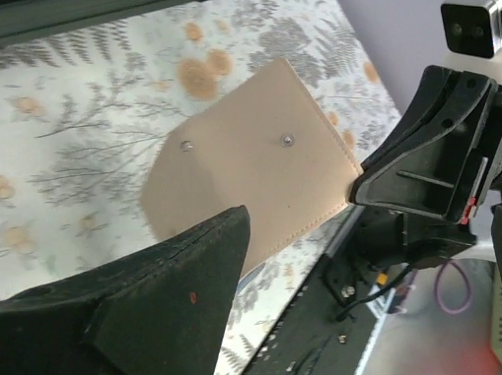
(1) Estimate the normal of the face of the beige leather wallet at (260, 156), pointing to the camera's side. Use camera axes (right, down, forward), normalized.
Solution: [-0.44, -0.17, -0.88]
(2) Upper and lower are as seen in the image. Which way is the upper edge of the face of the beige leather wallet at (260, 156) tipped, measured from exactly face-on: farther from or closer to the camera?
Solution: Farther
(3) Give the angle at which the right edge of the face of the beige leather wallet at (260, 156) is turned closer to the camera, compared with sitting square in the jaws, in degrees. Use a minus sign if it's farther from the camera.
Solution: 10
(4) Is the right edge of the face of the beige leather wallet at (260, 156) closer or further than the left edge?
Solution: Closer
